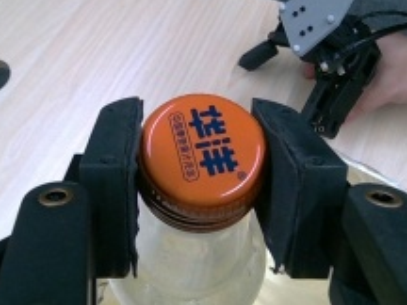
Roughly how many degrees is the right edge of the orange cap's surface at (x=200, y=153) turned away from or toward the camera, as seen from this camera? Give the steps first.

Normal (right, down, forward): (0.09, -0.46, -0.88)
Result: 5° away.

